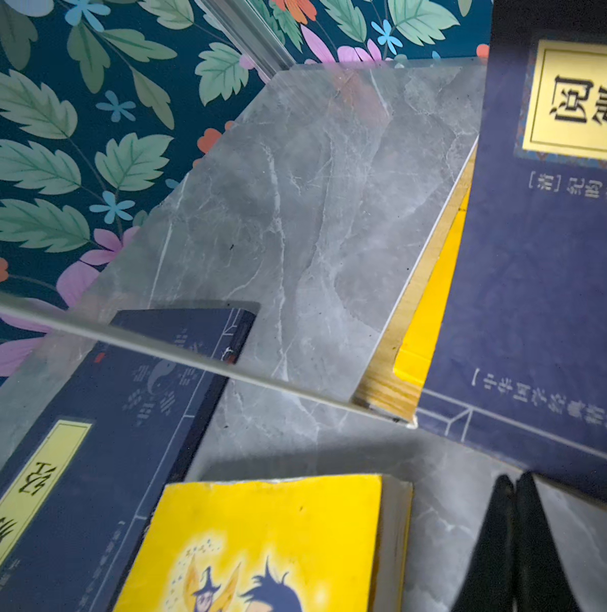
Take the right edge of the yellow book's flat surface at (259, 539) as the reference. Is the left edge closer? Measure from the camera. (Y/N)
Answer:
N
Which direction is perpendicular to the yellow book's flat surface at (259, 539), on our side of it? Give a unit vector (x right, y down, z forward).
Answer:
x=-0.76, y=-0.35, z=-0.55
